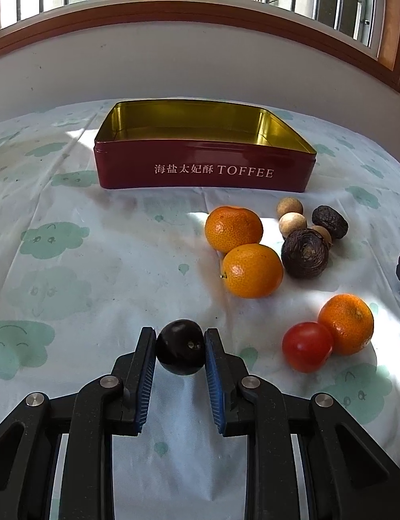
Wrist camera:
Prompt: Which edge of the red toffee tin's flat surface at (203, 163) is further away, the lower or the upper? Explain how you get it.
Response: Normal (right, down, forward): (0.12, 0.73, -0.67)
Result: the lower edge

